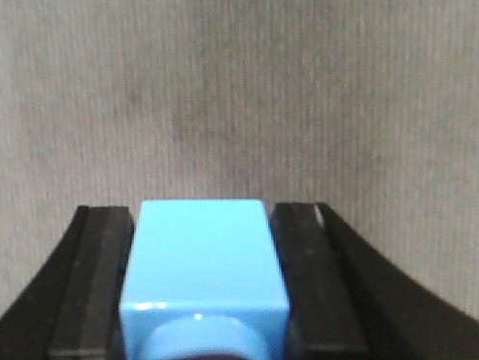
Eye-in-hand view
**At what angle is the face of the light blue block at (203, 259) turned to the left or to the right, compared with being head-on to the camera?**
right by 2 degrees

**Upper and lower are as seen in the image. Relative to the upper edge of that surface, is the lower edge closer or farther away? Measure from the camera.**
closer

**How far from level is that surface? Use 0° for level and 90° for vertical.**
78 degrees

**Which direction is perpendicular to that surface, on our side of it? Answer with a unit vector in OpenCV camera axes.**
(0.05, -0.88, -0.48)

